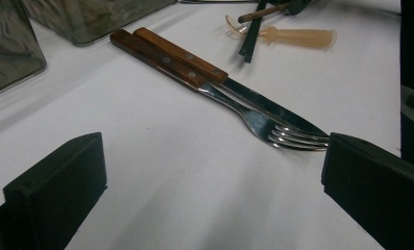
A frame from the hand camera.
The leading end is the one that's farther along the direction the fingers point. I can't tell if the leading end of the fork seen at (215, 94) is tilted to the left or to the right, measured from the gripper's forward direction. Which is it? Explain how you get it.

Ends: left (112, 31); right (318, 159)
Axis, right to left (right, down, forward): (-0.81, -0.55, 0.20)
Fingers: (-0.06, -0.30, 0.95)
Result: Left.

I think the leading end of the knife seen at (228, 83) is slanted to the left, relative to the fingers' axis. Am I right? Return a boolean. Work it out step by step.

Ends: left (135, 29); right (324, 139)
Axis, right to left (right, down, forward): (-0.82, -0.54, 0.18)
Fingers: (-0.06, -0.30, 0.95)
Result: True

